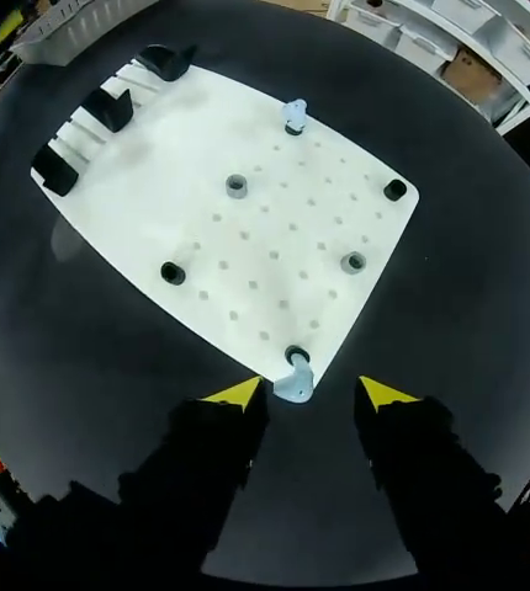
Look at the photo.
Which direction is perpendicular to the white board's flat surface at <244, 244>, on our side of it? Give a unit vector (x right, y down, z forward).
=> x=0.03, y=-0.06, z=-1.00
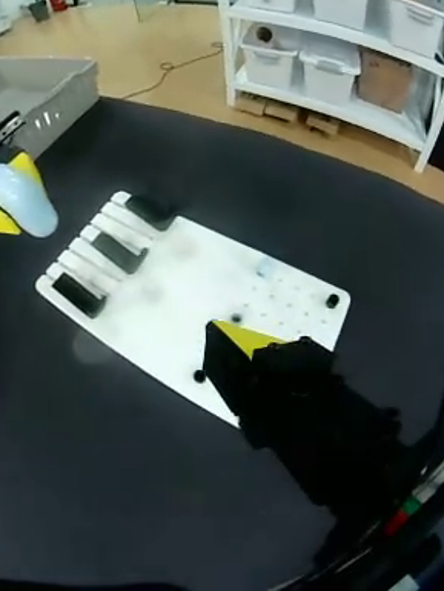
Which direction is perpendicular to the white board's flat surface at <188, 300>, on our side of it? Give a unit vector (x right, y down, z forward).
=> x=0.05, y=-0.40, z=-0.92
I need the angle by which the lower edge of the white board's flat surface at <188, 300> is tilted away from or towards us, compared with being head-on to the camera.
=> 23° towards us
